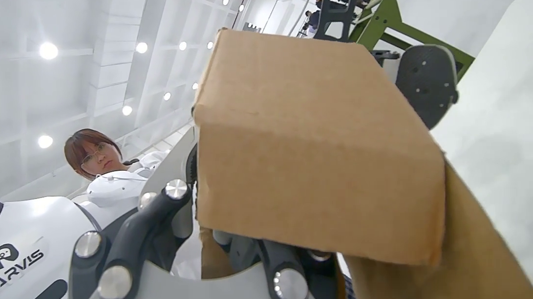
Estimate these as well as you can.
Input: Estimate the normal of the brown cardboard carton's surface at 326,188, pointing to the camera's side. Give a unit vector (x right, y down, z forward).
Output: (0.05, 0.20, -0.98)
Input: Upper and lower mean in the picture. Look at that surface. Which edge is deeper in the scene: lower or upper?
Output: The lower edge.
